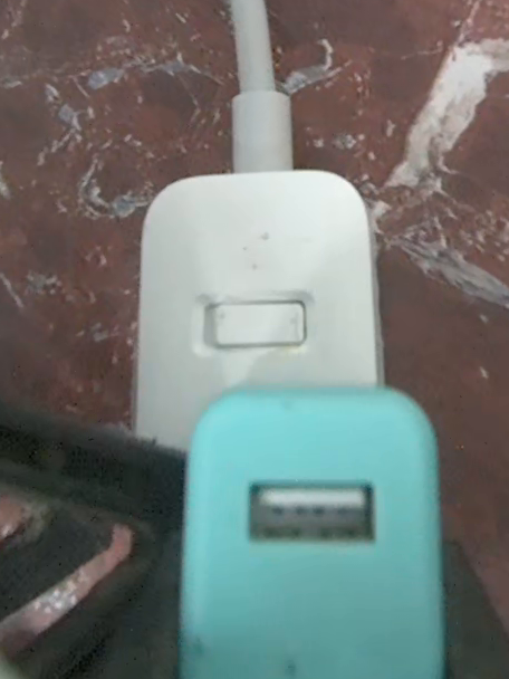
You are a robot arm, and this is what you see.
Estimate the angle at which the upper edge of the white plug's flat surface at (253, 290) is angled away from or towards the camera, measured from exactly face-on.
6 degrees away
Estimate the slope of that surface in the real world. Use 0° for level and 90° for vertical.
5 degrees
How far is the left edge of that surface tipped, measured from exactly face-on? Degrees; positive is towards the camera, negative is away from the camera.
-9
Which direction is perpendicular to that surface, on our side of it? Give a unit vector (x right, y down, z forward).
[-0.15, -0.05, -0.99]
